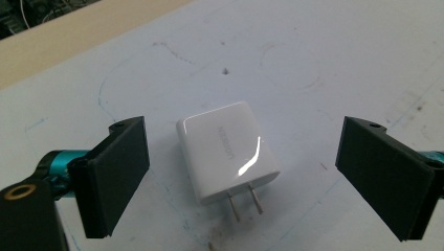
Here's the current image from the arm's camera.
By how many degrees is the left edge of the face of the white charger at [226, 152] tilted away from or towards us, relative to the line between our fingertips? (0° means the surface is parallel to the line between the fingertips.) Towards by 2 deg.
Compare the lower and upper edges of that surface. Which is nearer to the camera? Lower.
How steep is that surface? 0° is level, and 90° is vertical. 1 deg.
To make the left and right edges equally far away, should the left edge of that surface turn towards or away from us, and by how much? Turn it away from us by 3 deg.
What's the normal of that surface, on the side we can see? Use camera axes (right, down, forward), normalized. x=0.03, y=-0.50, z=-0.87
